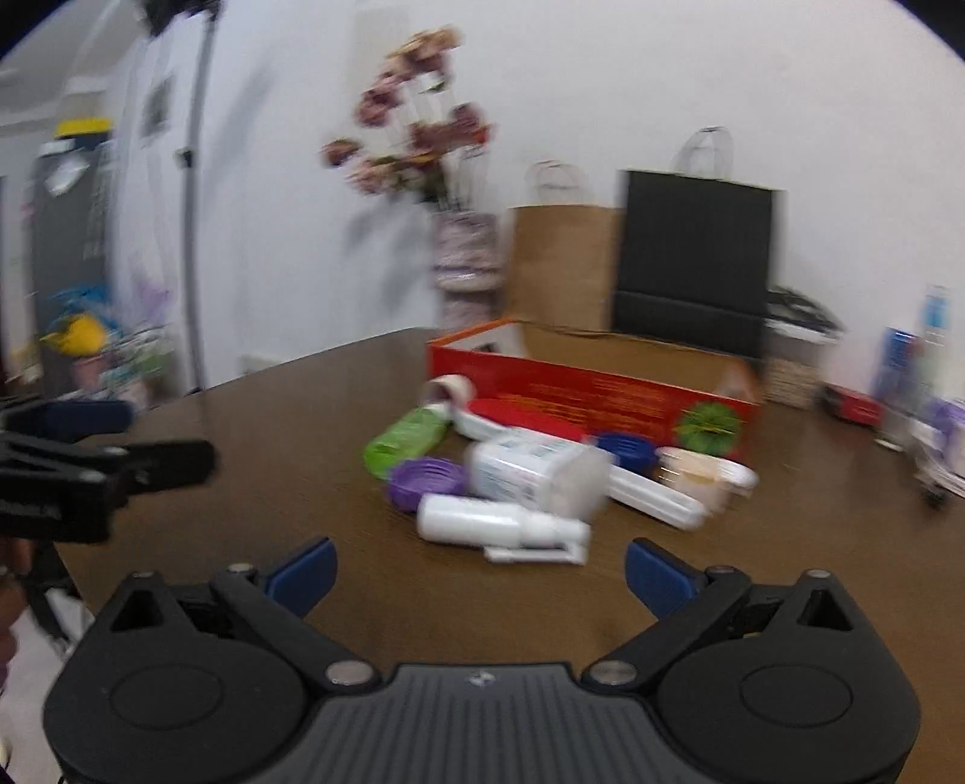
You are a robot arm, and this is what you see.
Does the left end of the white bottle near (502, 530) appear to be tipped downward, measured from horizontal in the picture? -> No.
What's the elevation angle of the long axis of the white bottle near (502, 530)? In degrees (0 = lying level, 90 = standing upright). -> 8 deg.
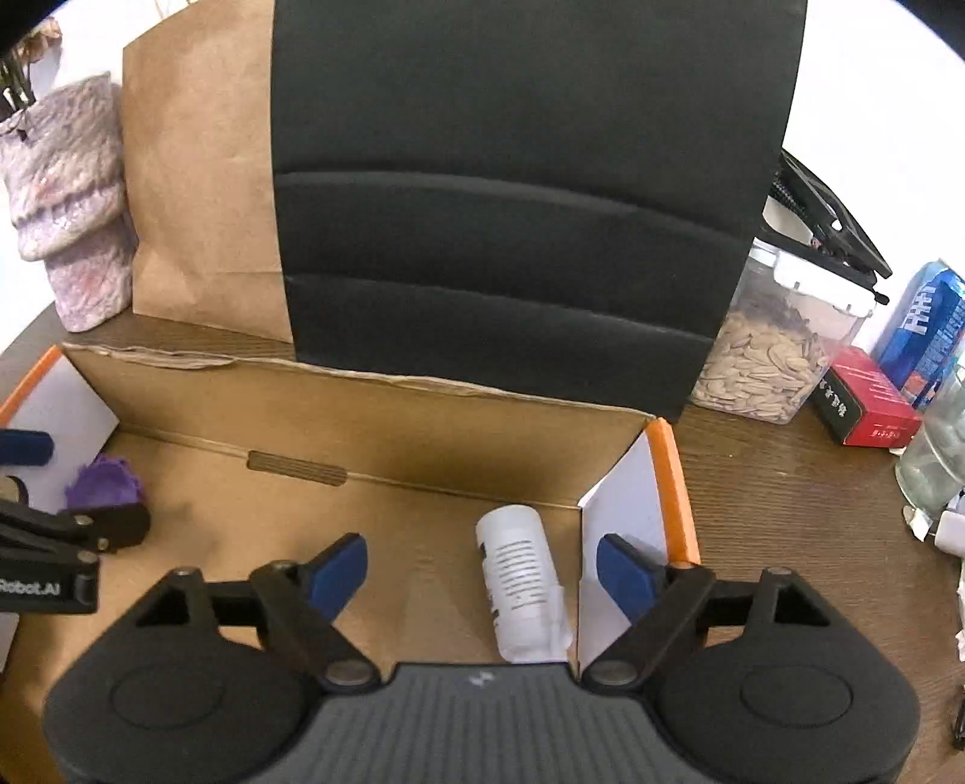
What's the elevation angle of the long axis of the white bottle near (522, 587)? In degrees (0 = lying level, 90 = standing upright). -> 2 deg.
